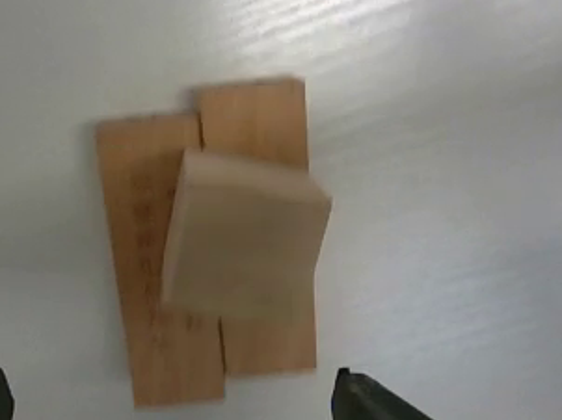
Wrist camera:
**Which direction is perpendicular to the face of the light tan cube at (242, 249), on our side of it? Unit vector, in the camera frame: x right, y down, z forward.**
(0.15, 0.24, -0.96)

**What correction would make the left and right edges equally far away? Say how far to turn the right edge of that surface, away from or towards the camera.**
turn it towards the camera by 6°

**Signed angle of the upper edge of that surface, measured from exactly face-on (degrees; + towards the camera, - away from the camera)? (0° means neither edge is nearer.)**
17

